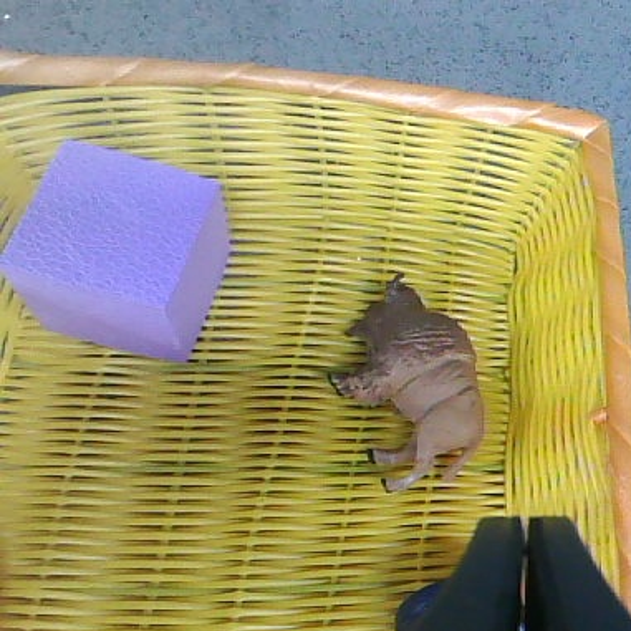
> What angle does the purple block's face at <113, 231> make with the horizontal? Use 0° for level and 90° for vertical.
4°
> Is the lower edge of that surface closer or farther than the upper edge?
closer
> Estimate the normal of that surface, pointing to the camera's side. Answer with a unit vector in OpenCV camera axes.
[0.02, -0.45, -0.89]
